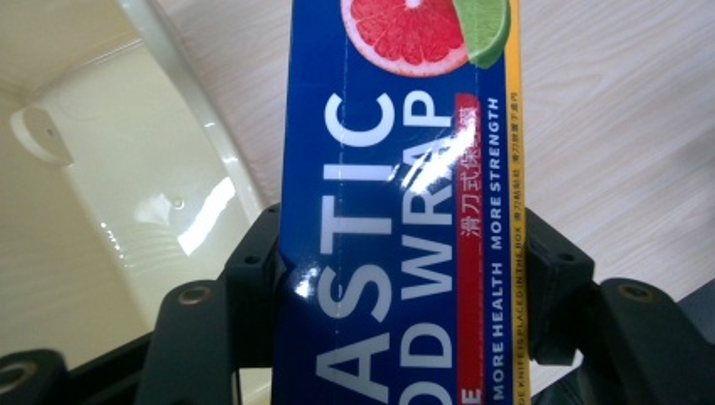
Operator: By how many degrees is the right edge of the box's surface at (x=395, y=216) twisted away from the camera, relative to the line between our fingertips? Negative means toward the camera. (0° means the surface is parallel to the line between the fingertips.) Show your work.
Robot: Normal (right, down, forward): x=-0.02, y=-0.13, z=-0.99
Line between the fingertips: x=1.00, y=0.01, z=0.00
Result: -1
